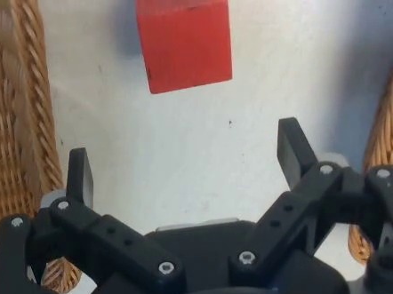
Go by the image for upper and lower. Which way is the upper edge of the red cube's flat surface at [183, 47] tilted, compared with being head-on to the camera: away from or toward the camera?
toward
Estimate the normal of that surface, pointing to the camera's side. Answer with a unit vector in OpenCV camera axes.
x=0.10, y=0.61, z=-0.79
